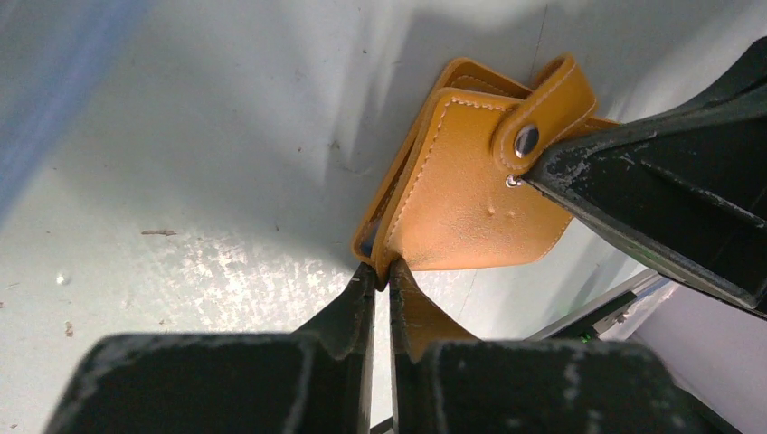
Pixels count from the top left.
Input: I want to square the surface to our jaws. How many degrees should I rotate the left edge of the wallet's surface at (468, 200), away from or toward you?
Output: Turn it away from me by 24°
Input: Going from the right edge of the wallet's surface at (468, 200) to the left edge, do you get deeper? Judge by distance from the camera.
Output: No
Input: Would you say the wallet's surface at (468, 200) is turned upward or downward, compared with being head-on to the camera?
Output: Down
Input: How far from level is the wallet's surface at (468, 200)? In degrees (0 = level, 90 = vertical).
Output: 5°
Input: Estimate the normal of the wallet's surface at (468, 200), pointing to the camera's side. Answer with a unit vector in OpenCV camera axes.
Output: [0.40, 0.64, -0.66]
